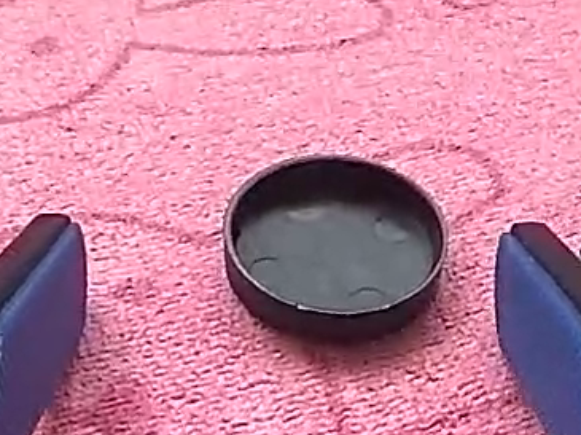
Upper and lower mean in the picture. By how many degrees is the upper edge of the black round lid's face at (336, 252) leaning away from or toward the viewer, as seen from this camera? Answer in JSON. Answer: {"direction": "away", "degrees": 43}
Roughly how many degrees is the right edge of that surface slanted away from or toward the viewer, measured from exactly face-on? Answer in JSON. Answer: {"direction": "away", "degrees": 3}
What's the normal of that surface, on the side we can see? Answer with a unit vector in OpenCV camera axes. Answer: x=0.01, y=-0.70, z=-0.71
